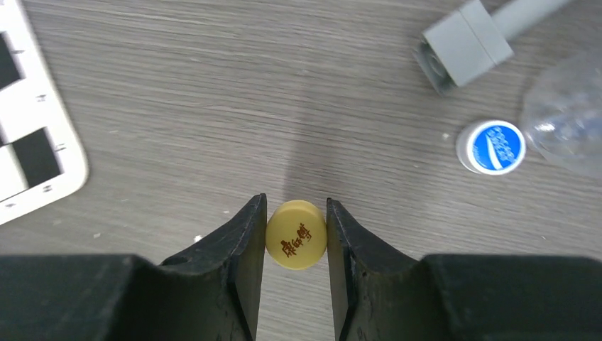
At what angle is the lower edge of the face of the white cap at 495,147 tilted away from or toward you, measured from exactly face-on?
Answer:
1° away
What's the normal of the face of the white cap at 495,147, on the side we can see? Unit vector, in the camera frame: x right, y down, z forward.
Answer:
x=-0.17, y=0.08, z=-0.98
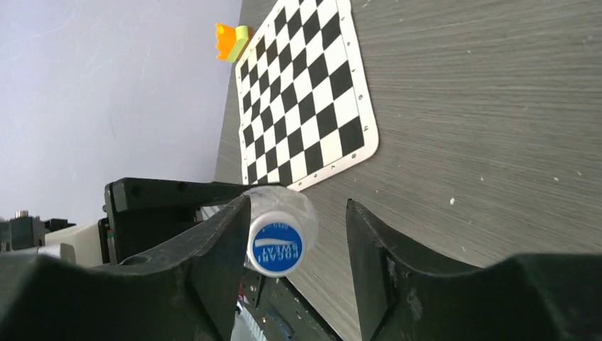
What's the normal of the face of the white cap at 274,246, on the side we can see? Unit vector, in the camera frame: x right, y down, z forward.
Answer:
x=0.21, y=0.00, z=-0.98
